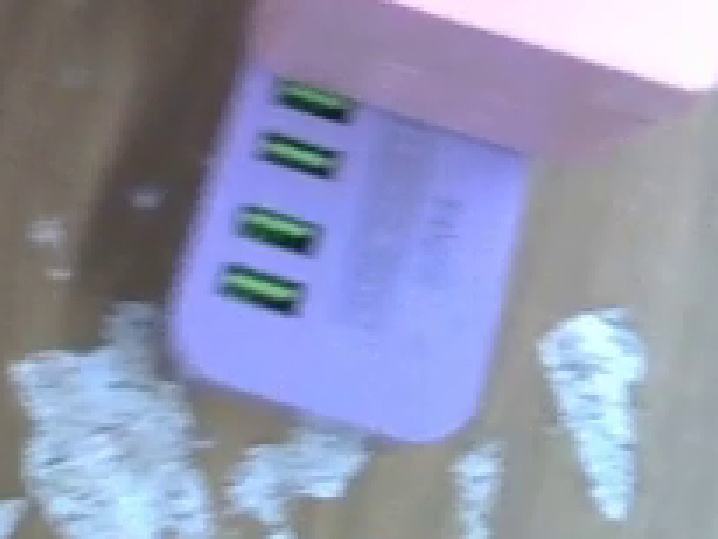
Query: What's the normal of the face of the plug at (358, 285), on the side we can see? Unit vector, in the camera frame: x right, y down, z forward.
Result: [0.14, -0.13, -0.98]
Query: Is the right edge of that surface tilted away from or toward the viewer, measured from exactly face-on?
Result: Away.
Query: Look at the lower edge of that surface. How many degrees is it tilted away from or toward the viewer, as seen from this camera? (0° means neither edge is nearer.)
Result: 7 deg toward.
